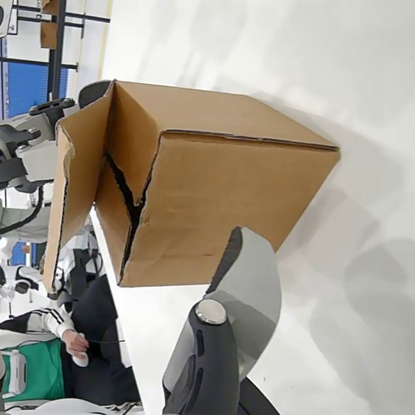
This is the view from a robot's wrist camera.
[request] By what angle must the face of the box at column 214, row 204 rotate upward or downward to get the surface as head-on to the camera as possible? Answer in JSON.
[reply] {"turn": "up", "degrees": 39}
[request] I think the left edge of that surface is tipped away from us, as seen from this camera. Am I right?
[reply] no
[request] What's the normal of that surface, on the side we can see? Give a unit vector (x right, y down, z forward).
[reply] x=0.38, y=0.59, z=-0.71
